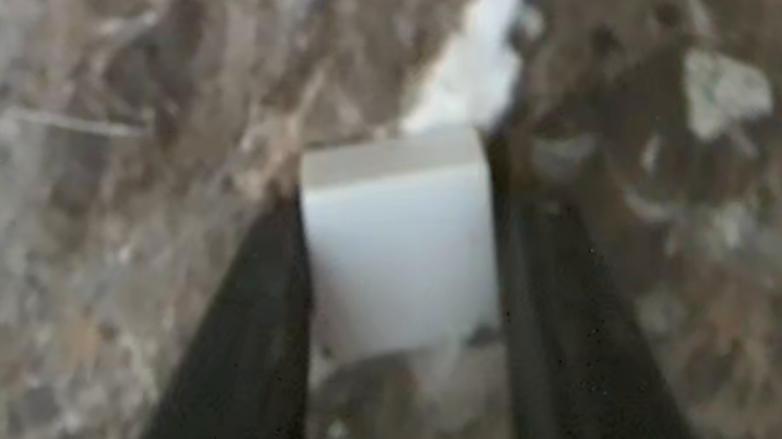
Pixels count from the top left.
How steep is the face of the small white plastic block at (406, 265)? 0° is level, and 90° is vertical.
6°

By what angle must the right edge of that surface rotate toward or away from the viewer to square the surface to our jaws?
turn it toward the viewer by 6°

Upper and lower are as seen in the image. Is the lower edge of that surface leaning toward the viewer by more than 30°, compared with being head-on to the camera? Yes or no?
no

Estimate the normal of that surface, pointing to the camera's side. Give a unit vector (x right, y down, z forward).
(0.08, 0.64, -0.76)

